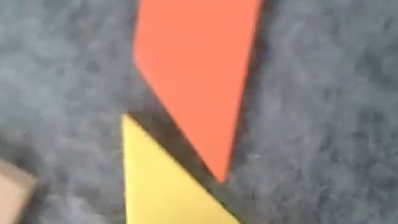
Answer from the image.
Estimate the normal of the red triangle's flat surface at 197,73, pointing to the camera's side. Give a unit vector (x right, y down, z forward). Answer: x=-0.20, y=0.16, z=-0.97
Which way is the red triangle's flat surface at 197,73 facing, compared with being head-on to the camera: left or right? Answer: Left.
